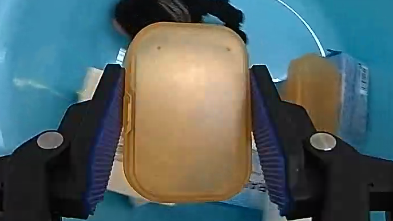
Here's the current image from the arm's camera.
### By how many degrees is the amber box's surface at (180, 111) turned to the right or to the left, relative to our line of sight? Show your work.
Normal (right, down, forward): x=0.17, y=0.00, z=-0.98
Result: Right by 7 degrees

